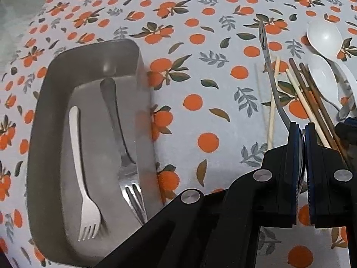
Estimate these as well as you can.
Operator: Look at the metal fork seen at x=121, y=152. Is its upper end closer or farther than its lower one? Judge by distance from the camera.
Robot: farther
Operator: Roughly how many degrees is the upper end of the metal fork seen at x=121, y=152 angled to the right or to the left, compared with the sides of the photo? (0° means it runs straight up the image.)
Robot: 14° left
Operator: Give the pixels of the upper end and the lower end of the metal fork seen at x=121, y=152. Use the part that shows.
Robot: x=109, y=77 and x=145, y=224
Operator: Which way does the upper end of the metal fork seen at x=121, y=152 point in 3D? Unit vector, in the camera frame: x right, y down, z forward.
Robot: [-0.32, -0.80, 0.51]
